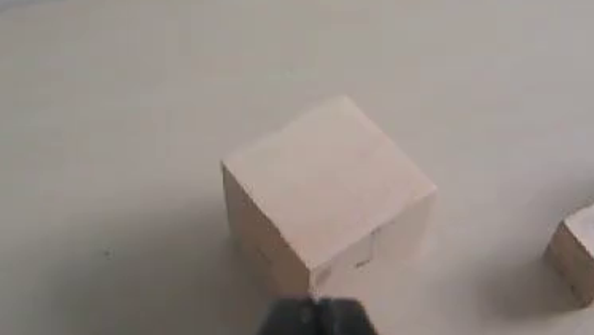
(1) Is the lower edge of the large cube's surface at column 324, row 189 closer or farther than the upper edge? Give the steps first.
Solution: Normal (right, down, forward): [0.01, -0.60, -0.80]
Result: closer
